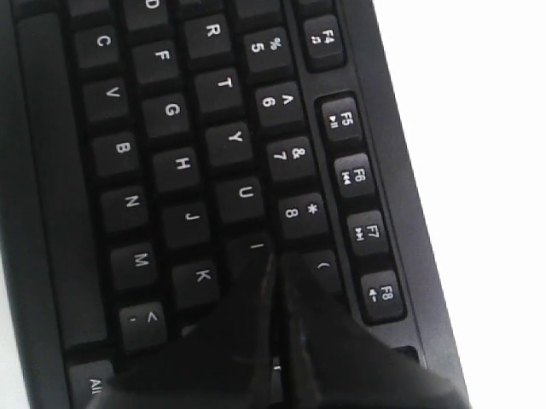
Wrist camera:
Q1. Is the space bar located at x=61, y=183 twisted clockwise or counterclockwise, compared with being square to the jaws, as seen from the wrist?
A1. Counterclockwise

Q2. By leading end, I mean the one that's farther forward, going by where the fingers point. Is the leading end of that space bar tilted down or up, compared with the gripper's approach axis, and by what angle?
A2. Up by 64 deg

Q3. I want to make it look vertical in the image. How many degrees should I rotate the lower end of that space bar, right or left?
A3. Turn it left by 8 deg

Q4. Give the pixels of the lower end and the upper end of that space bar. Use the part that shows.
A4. x=84, y=345 and x=36, y=14

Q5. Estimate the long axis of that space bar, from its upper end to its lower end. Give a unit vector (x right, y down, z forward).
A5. [0.19, 0.98, -0.05]

